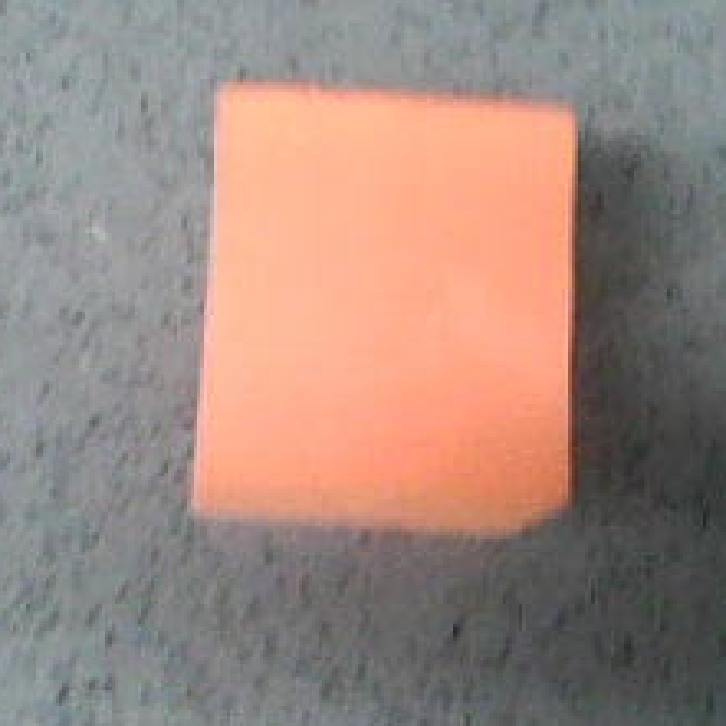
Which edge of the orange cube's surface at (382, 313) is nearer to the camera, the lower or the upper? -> the lower edge
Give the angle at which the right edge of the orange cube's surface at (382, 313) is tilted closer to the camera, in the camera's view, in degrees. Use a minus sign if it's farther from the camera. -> -7
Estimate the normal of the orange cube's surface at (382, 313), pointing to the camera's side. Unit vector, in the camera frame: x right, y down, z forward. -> (0.11, -0.19, -0.98)
